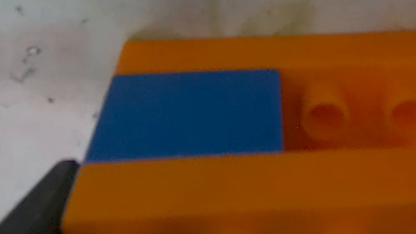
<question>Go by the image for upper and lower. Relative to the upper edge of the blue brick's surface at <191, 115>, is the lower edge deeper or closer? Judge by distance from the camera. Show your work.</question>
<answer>Normal (right, down, forward): x=-0.08, y=-0.73, z=-0.68
Result: closer</answer>
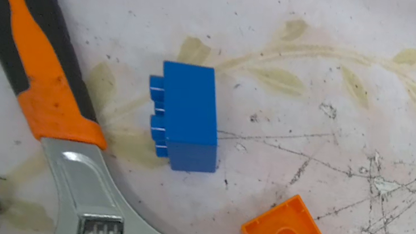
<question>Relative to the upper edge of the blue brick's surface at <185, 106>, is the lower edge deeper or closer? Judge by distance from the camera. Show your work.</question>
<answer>Normal (right, down, forward): x=0.02, y=-0.46, z=-0.89
Result: closer</answer>
